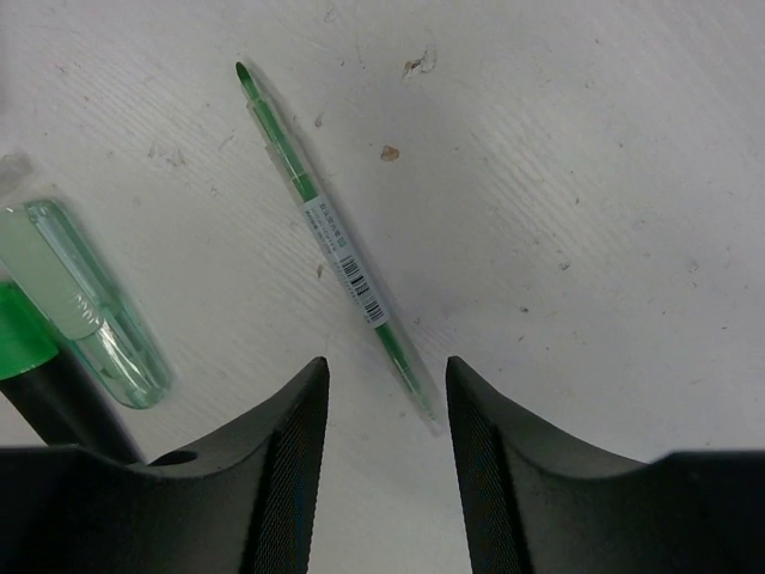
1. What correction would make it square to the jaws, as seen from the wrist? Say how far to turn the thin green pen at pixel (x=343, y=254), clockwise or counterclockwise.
turn it CW by 30 deg
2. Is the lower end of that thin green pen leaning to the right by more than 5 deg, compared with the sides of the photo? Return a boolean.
true
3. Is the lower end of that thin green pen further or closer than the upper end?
further
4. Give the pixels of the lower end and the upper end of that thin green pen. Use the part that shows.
(x=442, y=428) and (x=235, y=63)
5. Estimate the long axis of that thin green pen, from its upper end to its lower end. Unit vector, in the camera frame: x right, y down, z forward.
[0.46, 0.84, 0.29]
